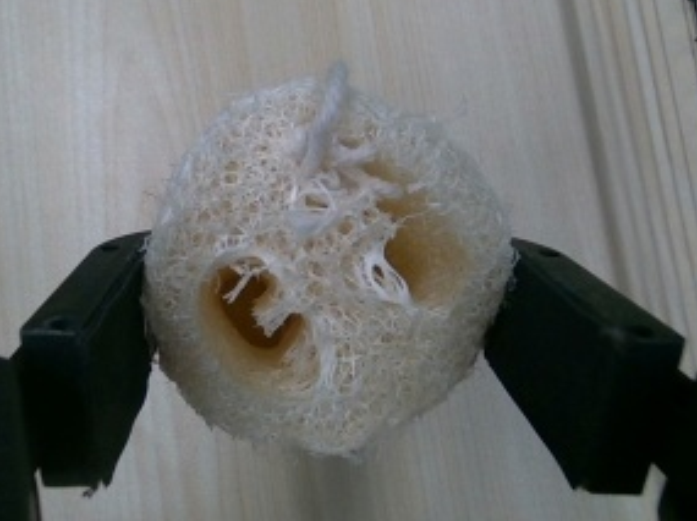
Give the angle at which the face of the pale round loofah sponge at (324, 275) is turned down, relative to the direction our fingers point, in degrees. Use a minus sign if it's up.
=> -12
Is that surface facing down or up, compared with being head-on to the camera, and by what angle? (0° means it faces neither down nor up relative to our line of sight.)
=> down by 11°
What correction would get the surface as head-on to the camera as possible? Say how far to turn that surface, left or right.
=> turn it left by 7°
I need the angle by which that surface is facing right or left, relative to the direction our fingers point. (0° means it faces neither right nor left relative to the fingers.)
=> right by 1°
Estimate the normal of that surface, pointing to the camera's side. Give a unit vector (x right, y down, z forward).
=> [0.17, 0.17, -0.97]
